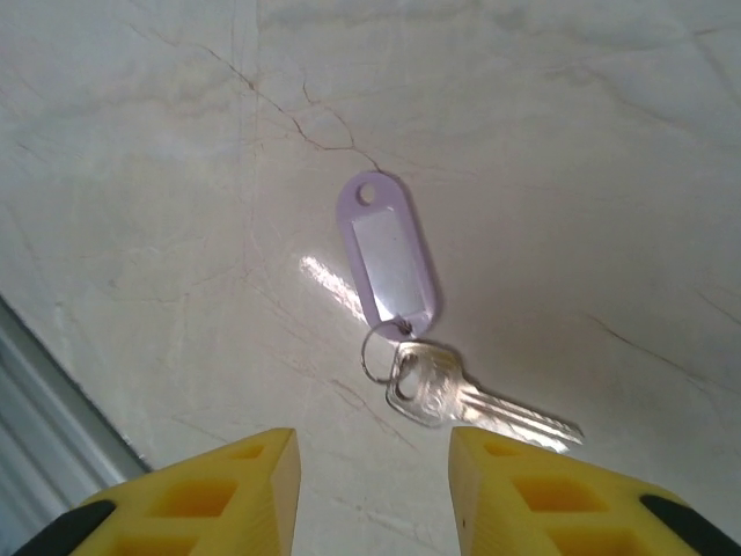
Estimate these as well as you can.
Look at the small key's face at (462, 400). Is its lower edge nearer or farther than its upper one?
farther
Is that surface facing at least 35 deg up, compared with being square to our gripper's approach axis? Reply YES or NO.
NO
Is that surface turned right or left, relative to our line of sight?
left
